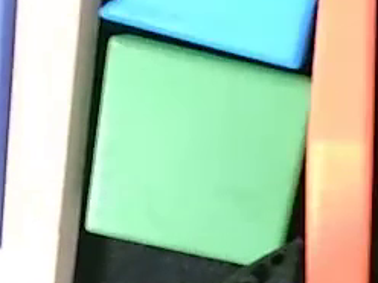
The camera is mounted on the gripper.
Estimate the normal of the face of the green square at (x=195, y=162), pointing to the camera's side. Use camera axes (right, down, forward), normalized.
x=-0.26, y=0.24, z=-0.94

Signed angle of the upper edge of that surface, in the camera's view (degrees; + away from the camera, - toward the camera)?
-16

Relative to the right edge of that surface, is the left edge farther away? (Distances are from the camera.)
yes

